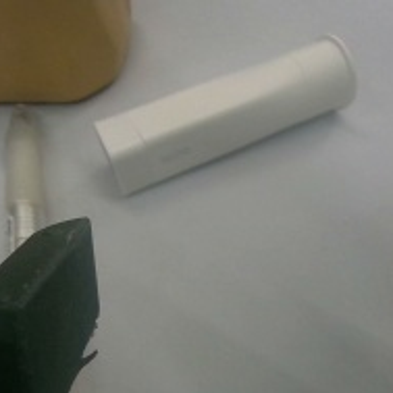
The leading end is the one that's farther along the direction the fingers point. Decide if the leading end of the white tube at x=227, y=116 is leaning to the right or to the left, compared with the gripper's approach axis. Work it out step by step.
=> Ends: right x=352, y=68; left x=109, y=161
Axis, left to right (right, down, forward): x=0.91, y=-0.38, z=0.17
Fingers: x=0.04, y=-0.20, z=0.98
Result: Right.
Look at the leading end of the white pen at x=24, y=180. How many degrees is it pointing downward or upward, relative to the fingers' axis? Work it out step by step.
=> Ends: upper x=22, y=106; lower x=26, y=250
Axis, lower to upper (right, down, forward): x=-0.22, y=-0.76, z=0.61
Fingers: x=0.04, y=-0.20, z=0.98
Result: 40° up.
